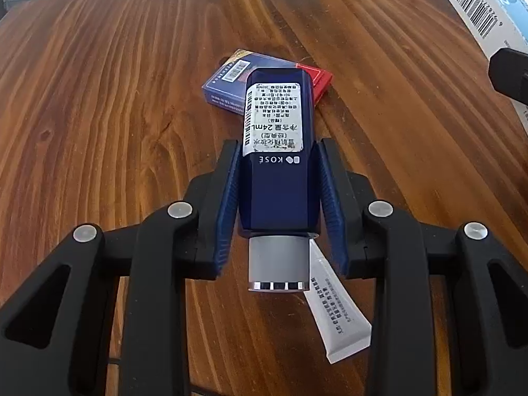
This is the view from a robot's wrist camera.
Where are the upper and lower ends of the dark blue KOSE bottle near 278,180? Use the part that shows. 279,67 and 277,291
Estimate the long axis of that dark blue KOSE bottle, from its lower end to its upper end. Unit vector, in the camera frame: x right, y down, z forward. [0.03, -0.98, 0.19]
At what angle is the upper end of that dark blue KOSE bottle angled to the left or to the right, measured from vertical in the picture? to the right by 1 degree
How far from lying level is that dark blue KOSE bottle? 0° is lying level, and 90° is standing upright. 18 degrees
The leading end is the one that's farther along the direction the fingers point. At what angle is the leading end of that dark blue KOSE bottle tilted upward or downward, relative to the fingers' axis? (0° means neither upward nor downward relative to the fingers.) upward by 40 degrees
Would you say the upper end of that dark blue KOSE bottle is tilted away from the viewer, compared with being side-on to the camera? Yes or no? yes
